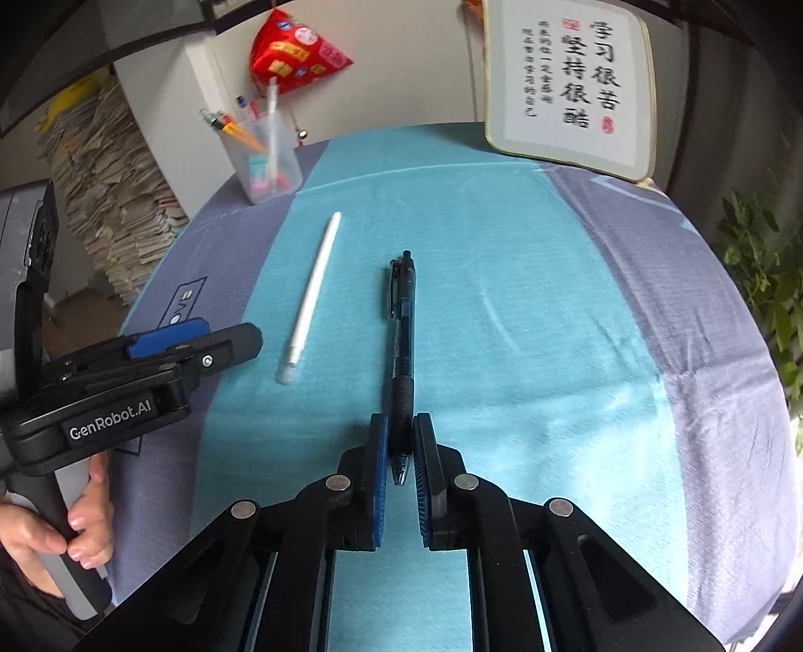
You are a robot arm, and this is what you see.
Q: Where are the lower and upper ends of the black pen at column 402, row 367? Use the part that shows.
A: column 401, row 484 and column 403, row 250
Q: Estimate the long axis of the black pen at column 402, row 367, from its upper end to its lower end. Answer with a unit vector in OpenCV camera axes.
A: (-0.01, 0.76, -0.65)
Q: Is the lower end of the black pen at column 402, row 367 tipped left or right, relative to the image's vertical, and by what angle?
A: 0 deg
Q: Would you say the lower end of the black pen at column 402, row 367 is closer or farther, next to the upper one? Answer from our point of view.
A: Closer
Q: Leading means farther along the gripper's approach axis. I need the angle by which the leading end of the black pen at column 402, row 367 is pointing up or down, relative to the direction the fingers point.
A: Up by 38 deg
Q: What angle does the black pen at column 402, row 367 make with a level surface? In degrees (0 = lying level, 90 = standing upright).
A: 3 deg
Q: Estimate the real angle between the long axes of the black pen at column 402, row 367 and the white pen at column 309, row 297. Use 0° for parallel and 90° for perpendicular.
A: 2 deg
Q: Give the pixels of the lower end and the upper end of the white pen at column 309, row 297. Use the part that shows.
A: column 287, row 385 and column 338, row 211
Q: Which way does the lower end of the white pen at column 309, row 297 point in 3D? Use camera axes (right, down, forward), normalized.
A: (-0.03, 0.78, -0.62)
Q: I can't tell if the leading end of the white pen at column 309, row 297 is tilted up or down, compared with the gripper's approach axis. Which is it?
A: Up
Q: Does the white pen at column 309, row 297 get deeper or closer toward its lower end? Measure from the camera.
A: Closer
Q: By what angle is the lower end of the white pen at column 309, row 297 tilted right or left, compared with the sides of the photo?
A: Left by 16 deg
